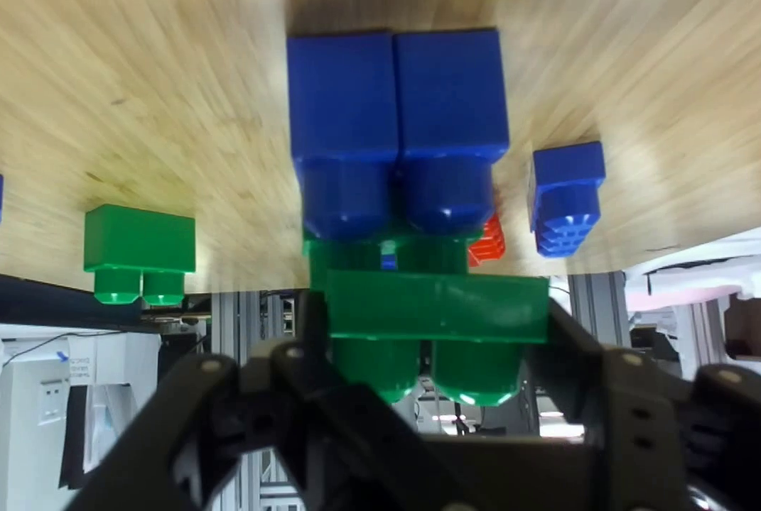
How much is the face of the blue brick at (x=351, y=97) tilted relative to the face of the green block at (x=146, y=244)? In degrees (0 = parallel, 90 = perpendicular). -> 48 degrees
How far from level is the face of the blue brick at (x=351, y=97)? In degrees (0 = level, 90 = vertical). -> 88 degrees
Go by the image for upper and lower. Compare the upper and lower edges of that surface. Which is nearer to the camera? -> lower
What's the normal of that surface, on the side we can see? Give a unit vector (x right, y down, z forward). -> [0.03, -0.13, -0.99]
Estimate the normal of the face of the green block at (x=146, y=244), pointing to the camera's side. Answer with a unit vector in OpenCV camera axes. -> [0.77, -0.11, -0.63]
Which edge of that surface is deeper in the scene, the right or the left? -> right
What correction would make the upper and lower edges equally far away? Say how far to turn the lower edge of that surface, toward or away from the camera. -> turn it away from the camera by 8 degrees
